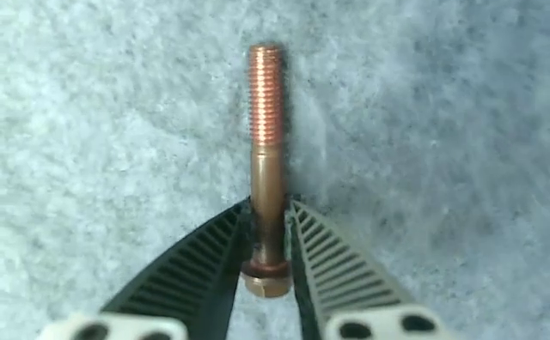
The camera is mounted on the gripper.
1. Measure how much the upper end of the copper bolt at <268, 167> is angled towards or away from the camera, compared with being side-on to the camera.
19 deg towards.
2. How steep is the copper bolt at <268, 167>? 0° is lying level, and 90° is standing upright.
11 deg.
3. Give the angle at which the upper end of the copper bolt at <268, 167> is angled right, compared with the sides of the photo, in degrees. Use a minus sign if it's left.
0
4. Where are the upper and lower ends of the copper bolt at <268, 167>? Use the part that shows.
<267, 44> and <268, 296>
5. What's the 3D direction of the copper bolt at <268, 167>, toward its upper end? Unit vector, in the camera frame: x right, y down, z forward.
[0.00, -0.95, -0.30]
